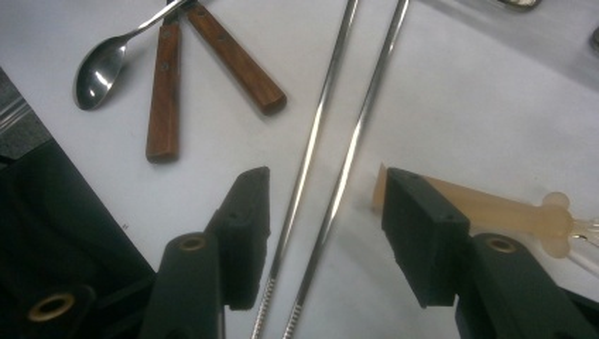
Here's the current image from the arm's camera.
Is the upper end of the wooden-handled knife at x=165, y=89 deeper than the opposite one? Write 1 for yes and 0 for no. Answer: 1
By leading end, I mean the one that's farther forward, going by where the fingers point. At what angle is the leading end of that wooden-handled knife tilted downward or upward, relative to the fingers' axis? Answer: upward by 49 degrees
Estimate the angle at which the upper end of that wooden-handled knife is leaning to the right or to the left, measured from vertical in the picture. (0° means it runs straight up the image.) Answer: to the right by 3 degrees
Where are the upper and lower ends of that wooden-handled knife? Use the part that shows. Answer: x=170, y=10 and x=161, y=162
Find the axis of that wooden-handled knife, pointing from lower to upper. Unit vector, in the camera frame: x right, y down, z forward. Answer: [-0.13, -0.91, 0.39]
